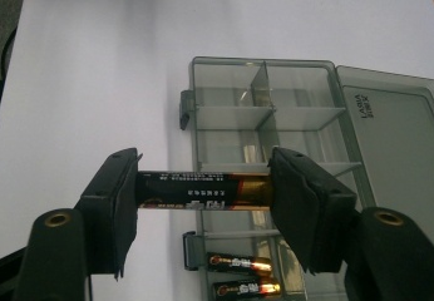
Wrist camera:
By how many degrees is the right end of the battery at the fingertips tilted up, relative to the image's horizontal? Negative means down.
-2
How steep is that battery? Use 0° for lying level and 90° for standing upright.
1 deg
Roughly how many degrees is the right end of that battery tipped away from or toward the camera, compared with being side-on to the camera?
away by 9 deg
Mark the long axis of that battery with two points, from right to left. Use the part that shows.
(272, 193) and (136, 189)
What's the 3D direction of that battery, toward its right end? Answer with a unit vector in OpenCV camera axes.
x=0.98, y=0.04, z=0.19
